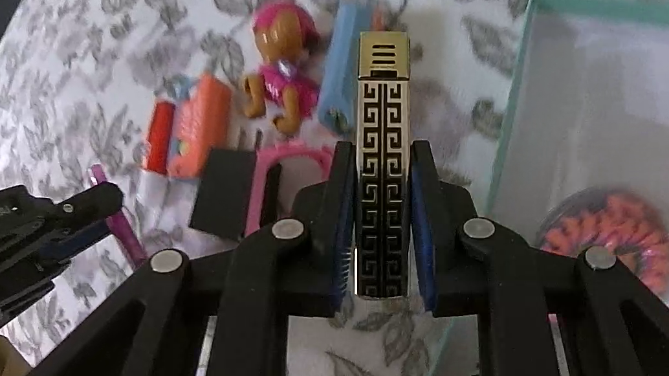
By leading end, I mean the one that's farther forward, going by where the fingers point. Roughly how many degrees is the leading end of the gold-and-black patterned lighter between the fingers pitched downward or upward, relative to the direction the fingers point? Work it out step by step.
Ends: upper (385, 31); lower (379, 298)
Axis, lower to upper (right, down, forward): [0.04, -1.00, 0.01]
Fingers: [0.09, -0.57, 0.82]
Result: 54 deg up

